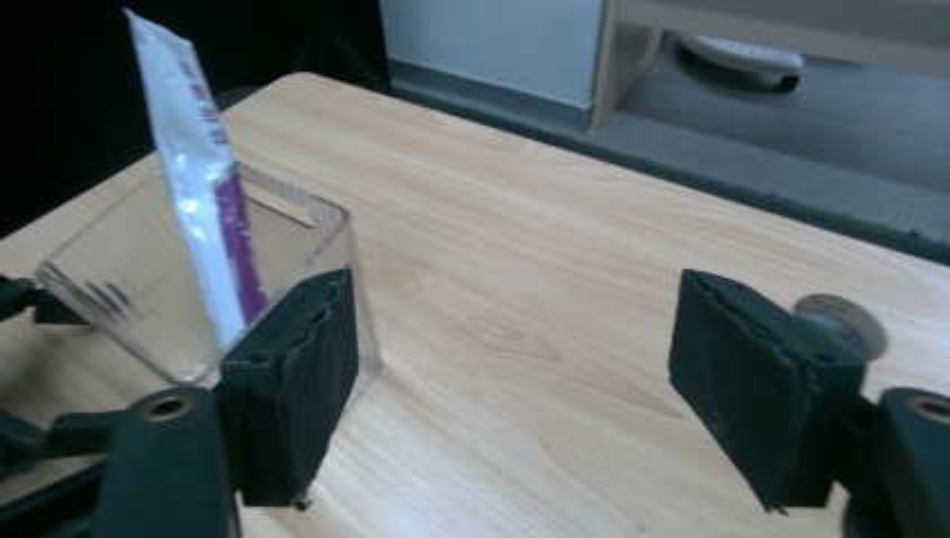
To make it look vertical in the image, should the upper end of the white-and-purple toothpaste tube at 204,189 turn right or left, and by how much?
turn it 16 degrees right
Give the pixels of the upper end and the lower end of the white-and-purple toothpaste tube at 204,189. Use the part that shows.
154,10 and 246,341
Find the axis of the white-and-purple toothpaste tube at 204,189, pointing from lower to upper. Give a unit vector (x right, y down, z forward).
[-0.14, -0.96, -0.26]
